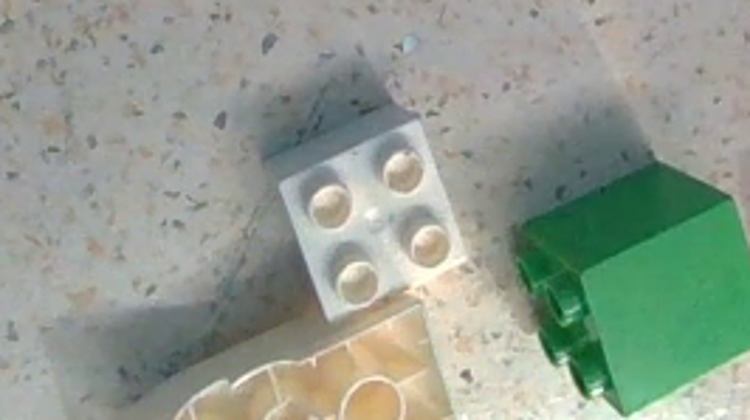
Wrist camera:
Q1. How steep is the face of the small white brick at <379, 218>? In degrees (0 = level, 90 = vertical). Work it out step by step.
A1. Normal (right, down, forward): [0.24, 0.22, -0.94]
Up: [0.25, 0.27, -0.93]
Result: 3°

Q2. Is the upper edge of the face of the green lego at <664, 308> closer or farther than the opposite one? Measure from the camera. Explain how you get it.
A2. Normal (right, down, forward): [0.25, 0.25, -0.94]
Result: closer

